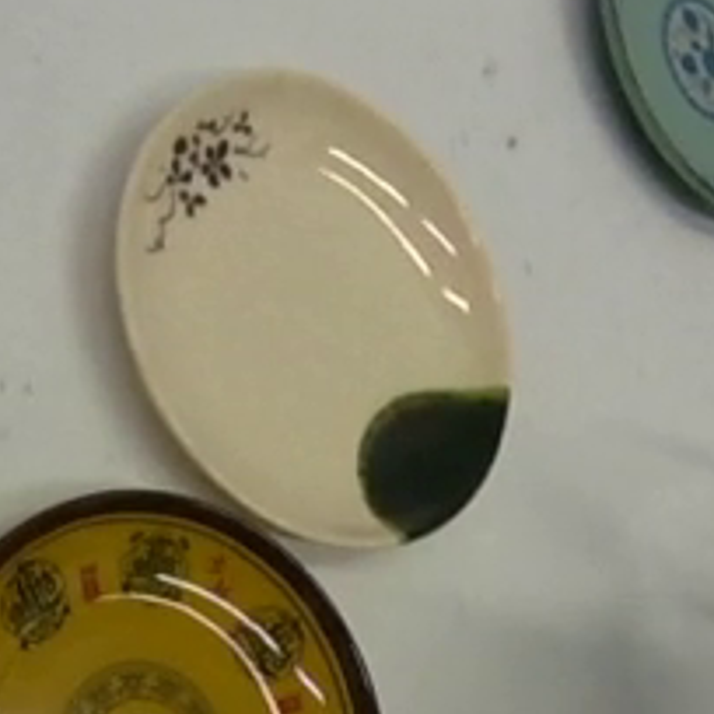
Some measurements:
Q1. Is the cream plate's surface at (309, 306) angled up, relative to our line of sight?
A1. yes

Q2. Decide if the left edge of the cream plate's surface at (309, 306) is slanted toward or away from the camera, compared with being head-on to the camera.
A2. toward

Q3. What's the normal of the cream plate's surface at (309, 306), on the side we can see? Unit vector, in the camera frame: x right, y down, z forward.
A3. (0.62, -0.32, -0.72)

